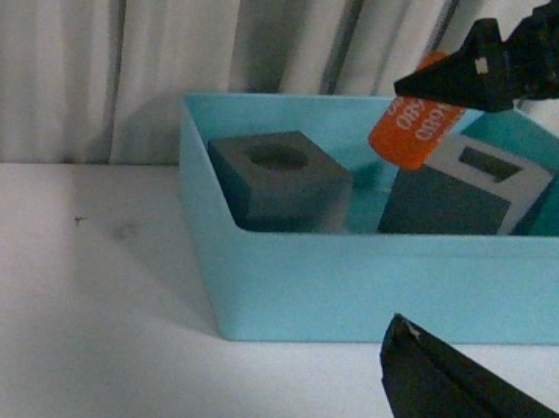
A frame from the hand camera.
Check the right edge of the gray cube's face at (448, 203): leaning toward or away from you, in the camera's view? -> Toward
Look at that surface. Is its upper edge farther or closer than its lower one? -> Closer
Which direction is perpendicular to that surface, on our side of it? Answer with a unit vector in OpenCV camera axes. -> (-0.64, 0.29, -0.71)
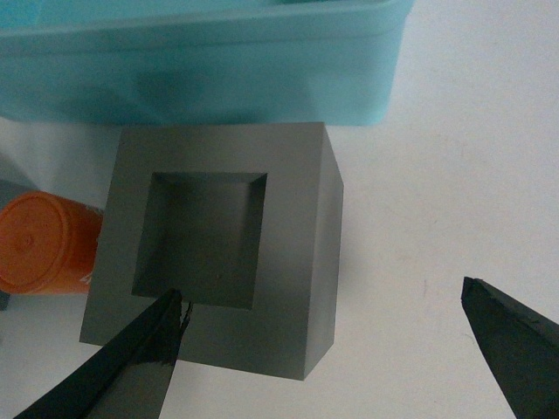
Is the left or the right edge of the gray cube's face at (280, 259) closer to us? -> The right edge
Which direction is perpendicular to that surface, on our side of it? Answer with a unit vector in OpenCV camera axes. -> (-0.26, -0.24, -0.93)
